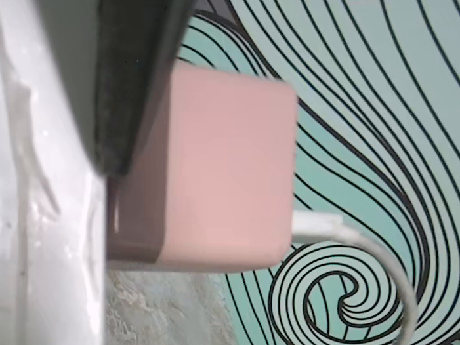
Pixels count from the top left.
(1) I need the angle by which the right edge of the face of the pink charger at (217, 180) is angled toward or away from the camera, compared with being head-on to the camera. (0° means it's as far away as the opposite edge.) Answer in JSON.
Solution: {"direction": "away", "degrees": 38}
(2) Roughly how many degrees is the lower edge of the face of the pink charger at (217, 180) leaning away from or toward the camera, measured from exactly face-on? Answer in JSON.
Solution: {"direction": "toward", "degrees": 19}
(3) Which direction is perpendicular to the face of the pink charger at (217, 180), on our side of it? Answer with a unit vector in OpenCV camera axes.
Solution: x=0.61, y=-0.27, z=-0.74
